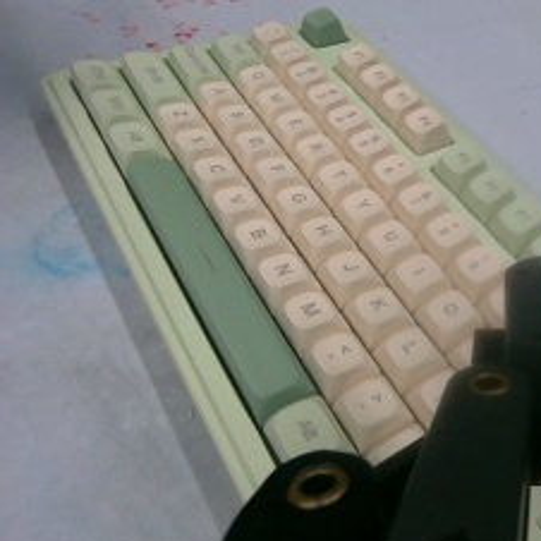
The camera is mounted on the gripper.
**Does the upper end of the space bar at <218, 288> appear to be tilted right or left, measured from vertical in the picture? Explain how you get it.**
Ends: upper <138, 154>; lower <290, 408>
Result: Left

